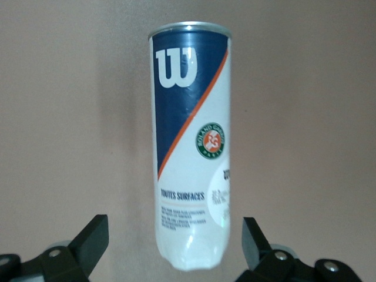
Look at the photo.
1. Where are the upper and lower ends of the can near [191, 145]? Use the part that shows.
[193, 21] and [190, 270]
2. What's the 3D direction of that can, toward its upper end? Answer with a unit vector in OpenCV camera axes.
[0.01, -0.99, -0.11]
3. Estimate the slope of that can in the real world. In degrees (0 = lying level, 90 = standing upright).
1°
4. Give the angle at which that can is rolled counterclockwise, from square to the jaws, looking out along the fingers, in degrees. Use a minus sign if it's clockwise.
-2
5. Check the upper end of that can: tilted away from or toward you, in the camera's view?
toward
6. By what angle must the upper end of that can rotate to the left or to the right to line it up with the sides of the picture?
turn it 1° left
